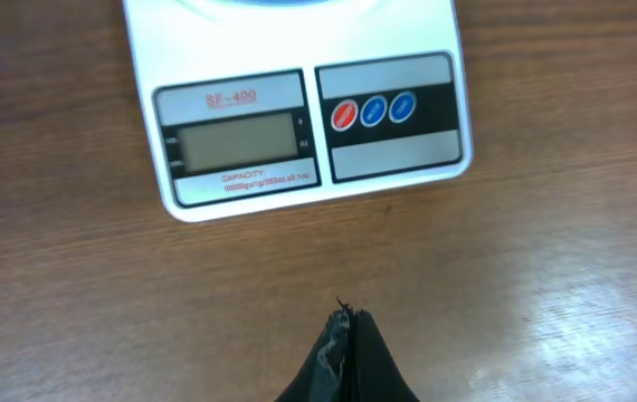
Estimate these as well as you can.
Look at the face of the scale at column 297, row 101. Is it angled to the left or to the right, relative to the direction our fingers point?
To the right
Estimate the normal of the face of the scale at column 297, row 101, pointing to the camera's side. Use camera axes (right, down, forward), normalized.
[0.03, 0.09, -1.00]
